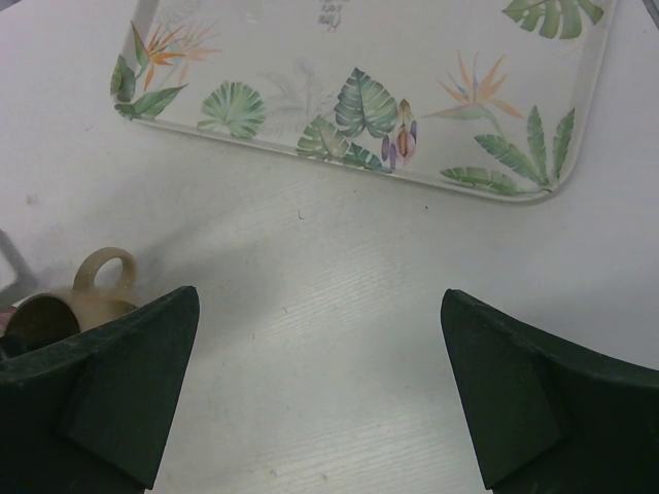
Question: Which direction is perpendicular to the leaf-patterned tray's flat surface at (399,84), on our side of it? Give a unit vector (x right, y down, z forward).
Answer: x=-0.24, y=-0.12, z=-0.96

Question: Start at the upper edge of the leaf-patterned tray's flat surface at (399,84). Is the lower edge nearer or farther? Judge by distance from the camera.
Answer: Nearer.

